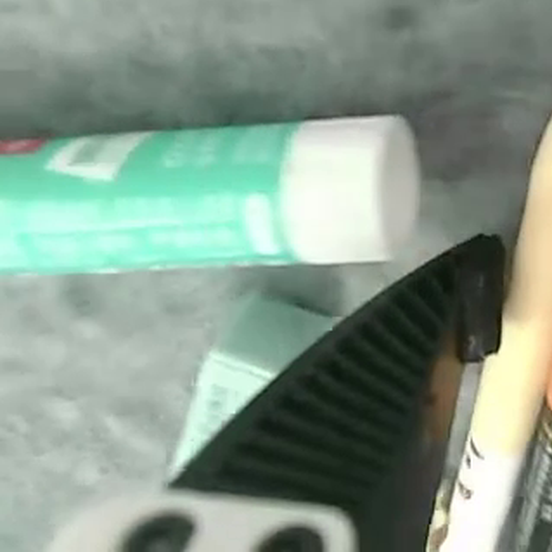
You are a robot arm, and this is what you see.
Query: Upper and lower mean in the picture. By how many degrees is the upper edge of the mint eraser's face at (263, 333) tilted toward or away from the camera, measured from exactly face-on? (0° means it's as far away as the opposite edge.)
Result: Away from the camera by 29°.
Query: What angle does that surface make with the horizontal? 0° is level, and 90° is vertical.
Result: 71°.
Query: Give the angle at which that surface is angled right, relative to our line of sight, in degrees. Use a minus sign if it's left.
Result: 1
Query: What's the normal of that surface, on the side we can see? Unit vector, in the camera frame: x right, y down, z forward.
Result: (0.03, -0.55, -0.84)
